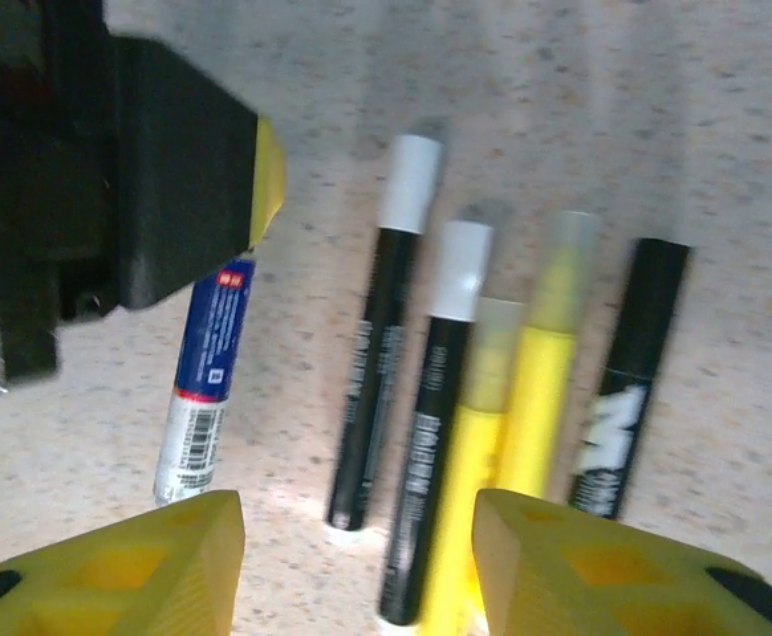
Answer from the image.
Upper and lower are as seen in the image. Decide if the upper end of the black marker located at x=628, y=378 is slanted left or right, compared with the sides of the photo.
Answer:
Right
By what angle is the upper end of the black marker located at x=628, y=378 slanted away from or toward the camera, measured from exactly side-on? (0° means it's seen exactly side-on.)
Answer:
4° toward
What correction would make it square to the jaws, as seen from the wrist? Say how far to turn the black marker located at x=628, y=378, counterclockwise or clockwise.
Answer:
Turn it 14° counterclockwise
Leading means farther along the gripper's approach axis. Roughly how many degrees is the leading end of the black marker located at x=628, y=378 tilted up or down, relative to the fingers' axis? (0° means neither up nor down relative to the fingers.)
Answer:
69° up
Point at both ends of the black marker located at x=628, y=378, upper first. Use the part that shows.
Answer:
x=665, y=240 and x=591, y=513
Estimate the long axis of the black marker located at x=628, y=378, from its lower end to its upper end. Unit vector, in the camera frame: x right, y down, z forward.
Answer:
x=0.22, y=-0.97, z=-0.06
